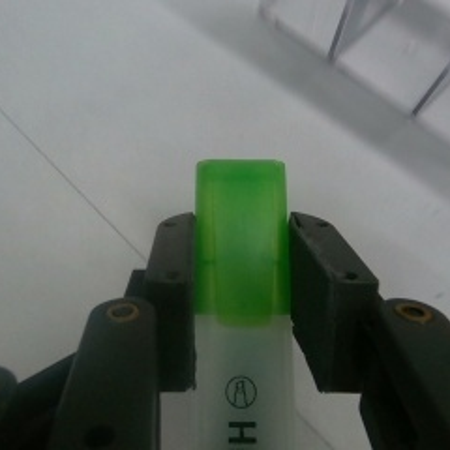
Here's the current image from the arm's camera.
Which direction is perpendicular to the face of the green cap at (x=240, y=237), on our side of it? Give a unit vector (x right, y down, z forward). [0.05, -0.28, -0.96]
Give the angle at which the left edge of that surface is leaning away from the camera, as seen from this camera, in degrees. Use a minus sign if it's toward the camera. -5
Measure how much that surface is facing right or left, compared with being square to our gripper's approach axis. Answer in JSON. {"direction": "none", "degrees": 0}
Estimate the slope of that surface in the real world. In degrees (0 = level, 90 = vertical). 4 deg
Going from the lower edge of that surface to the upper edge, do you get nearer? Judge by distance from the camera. no
